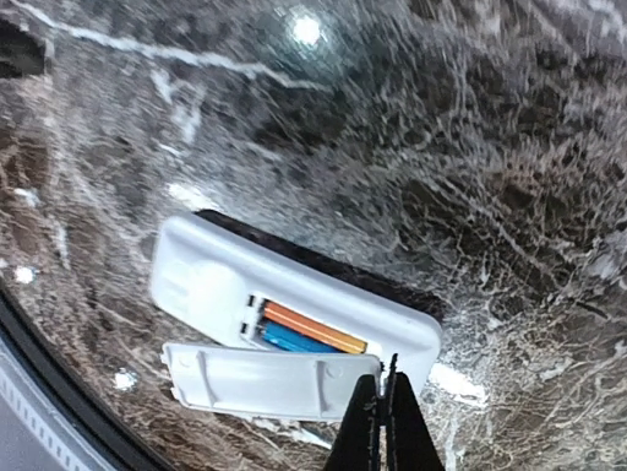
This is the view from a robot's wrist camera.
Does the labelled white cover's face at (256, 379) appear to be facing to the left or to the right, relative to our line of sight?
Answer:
Left.
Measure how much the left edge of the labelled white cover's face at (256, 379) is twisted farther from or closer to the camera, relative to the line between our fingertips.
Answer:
Closer by 2 degrees.
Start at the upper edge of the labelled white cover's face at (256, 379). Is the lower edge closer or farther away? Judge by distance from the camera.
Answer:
Farther away.
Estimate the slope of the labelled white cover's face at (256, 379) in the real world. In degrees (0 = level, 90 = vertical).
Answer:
14 degrees.
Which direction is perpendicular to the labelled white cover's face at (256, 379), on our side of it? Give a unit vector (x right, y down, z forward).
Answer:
x=-0.13, y=0.33, z=-0.94
